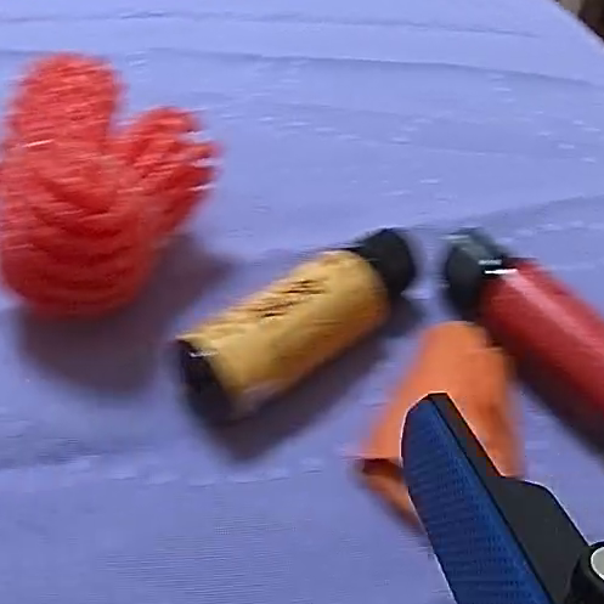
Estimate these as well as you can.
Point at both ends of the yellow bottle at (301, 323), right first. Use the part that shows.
(414, 249) and (187, 395)

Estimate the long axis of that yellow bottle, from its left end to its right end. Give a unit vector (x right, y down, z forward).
[0.72, -0.45, 0.53]

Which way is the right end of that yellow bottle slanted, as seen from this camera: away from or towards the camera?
Away from the camera

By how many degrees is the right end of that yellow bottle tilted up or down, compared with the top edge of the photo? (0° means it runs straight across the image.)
33 deg up

